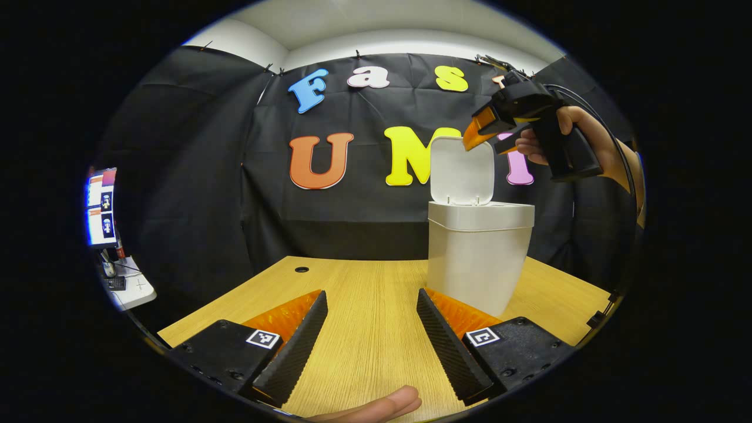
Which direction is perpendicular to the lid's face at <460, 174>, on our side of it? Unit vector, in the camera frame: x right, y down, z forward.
[-0.08, 0.20, -0.98]
